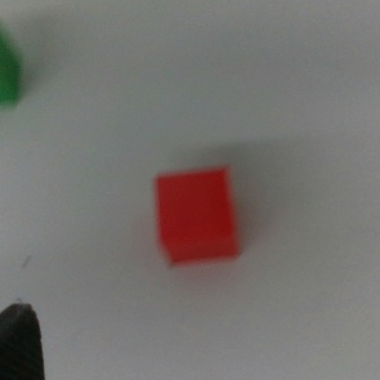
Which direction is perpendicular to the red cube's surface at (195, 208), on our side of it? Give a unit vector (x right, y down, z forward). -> [-0.11, -0.39, -0.91]
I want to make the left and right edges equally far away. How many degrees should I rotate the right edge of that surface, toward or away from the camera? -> Turn it away from the camera by 6 deg.
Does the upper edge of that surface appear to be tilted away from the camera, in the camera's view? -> Yep.
